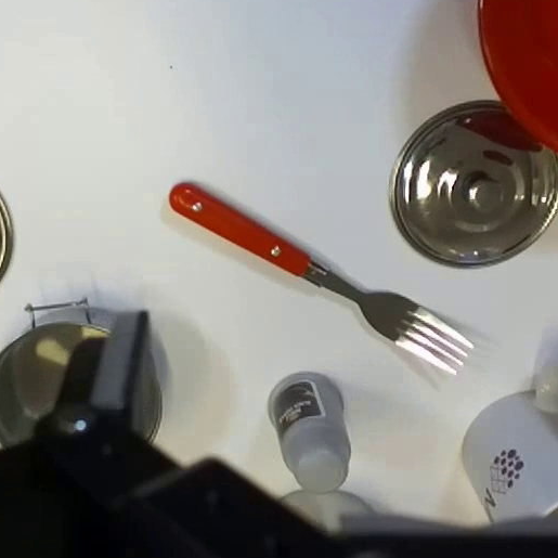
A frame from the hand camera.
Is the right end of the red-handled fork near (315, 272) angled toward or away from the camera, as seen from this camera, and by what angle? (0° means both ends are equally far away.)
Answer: Away from the camera by 20°.
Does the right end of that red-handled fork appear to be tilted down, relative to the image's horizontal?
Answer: Yes.
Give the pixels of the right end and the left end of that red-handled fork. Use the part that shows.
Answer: (466, 360) and (172, 189)
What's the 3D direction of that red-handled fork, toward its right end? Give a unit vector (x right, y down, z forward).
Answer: [0.83, 0.48, 0.29]
